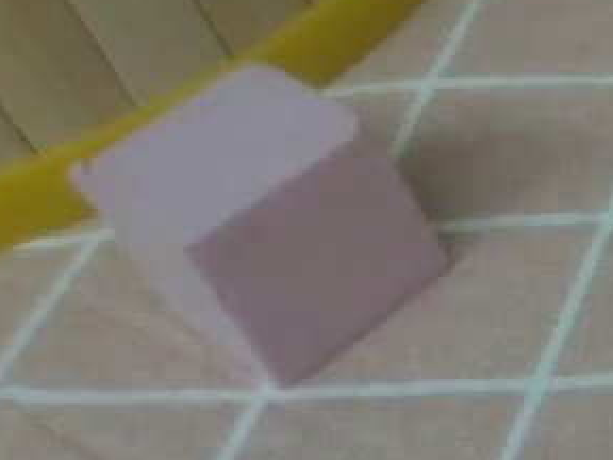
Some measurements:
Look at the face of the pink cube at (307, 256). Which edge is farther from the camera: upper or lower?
the lower edge
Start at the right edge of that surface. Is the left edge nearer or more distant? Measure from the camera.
nearer
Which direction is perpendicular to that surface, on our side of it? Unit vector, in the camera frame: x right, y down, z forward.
[0.51, 0.39, -0.77]
